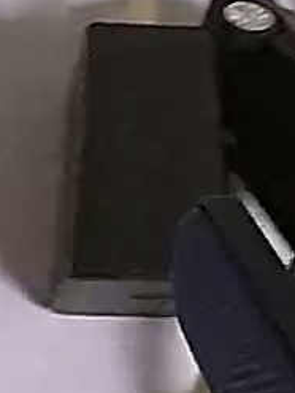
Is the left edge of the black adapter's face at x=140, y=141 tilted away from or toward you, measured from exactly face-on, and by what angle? 10 deg toward.
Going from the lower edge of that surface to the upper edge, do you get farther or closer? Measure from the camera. Farther.
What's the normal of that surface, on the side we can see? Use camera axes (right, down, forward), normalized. [0.18, -0.29, -0.94]
